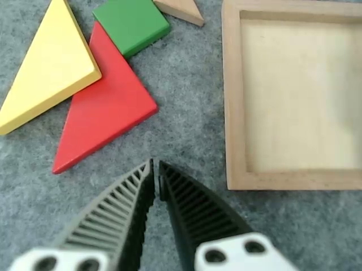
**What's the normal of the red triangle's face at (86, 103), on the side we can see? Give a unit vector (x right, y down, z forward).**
x=0.01, y=-0.22, z=-0.98

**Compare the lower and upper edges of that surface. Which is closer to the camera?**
lower

